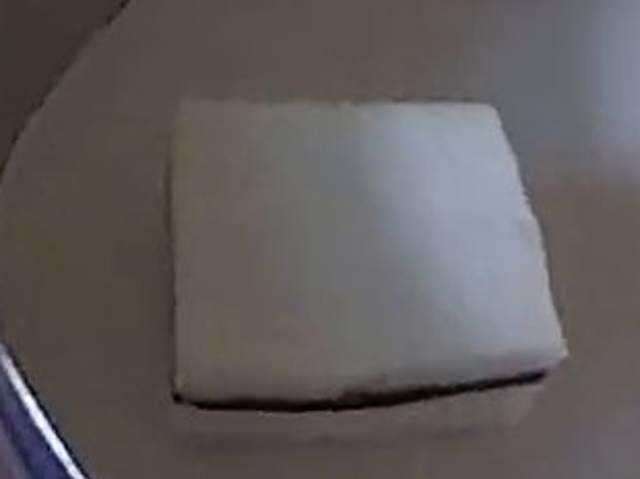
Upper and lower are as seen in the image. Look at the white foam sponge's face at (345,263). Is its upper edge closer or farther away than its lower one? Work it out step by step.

Normal (right, down, forward): x=0.16, y=-0.50, z=-0.85
Result: Farther away.

